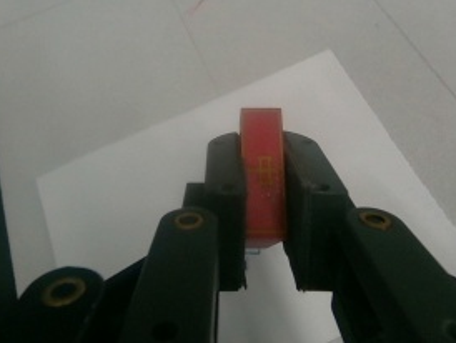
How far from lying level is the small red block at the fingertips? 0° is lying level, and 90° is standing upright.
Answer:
1 degree
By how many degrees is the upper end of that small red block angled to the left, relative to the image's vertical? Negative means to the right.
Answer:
0
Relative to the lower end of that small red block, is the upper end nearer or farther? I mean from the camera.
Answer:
farther
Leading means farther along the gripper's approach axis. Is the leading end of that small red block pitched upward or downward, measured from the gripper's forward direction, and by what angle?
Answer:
up by 48 degrees
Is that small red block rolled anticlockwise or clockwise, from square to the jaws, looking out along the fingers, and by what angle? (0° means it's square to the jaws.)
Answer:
clockwise by 3 degrees
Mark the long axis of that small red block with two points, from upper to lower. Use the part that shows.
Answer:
[264, 108] and [265, 247]
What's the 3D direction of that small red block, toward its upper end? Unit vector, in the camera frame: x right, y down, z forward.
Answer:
[0.04, -0.94, 0.33]
